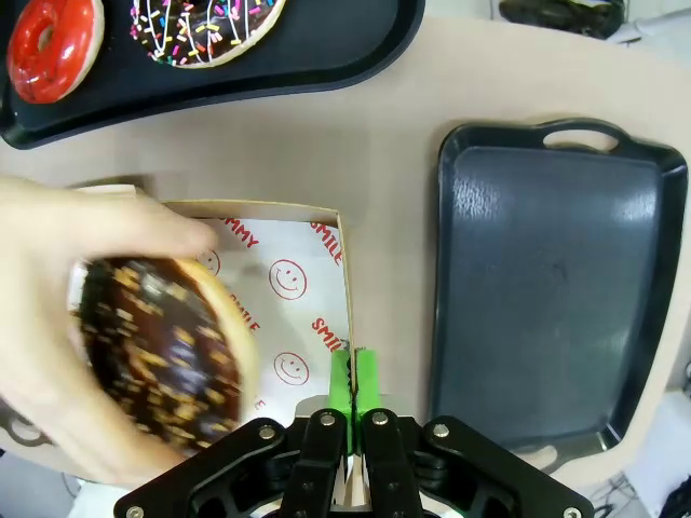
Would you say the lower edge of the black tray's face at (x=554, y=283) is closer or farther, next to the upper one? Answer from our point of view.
farther

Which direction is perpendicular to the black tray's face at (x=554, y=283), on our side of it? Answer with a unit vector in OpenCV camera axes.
[-0.03, 0.29, -0.96]

